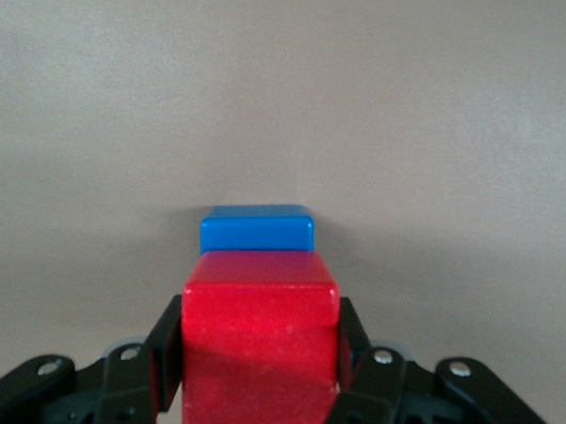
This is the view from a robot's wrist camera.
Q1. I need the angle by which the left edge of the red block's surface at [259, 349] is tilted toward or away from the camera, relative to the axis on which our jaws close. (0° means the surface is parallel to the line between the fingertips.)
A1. toward the camera by 2°

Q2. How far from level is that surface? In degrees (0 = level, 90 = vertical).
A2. 3°

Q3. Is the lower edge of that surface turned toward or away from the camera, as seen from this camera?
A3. away from the camera

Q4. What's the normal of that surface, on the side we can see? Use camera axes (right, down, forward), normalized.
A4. (0.02, 0.11, -0.99)

